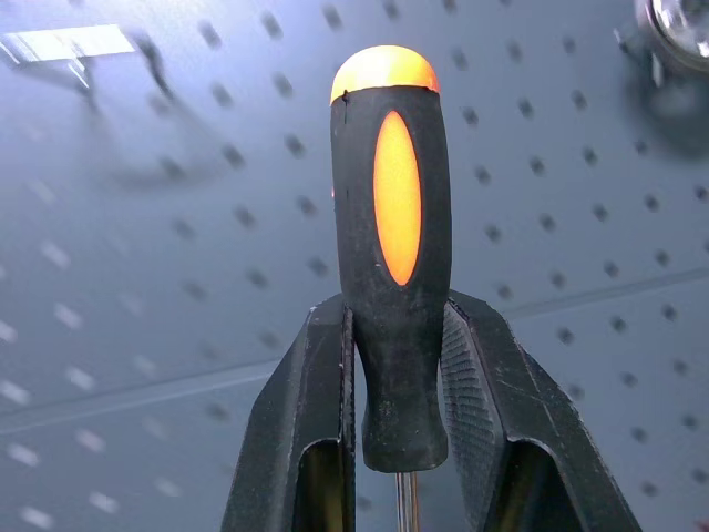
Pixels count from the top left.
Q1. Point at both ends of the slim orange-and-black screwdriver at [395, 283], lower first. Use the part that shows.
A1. [410, 530] and [379, 46]

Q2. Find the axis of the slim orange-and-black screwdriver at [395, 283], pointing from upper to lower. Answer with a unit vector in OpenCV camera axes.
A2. x=0.07, y=0.99, z=0.11

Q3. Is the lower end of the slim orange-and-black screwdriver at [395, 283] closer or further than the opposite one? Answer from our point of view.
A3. further

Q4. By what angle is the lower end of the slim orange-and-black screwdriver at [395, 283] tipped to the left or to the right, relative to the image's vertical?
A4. to the right by 4°

